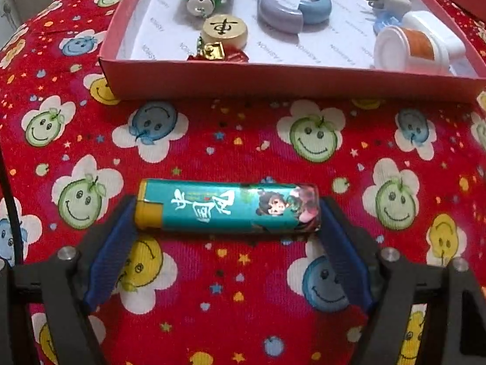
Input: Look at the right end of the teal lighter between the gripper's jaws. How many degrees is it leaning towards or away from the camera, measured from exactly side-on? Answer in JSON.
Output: {"direction": "away", "degrees": 1}
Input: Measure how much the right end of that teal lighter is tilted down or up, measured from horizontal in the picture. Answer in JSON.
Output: {"direction": "none", "degrees": 0}
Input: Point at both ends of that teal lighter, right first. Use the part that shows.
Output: <320, 206> and <135, 205>
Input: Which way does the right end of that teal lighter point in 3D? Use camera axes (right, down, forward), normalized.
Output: x=1.00, y=0.00, z=0.07
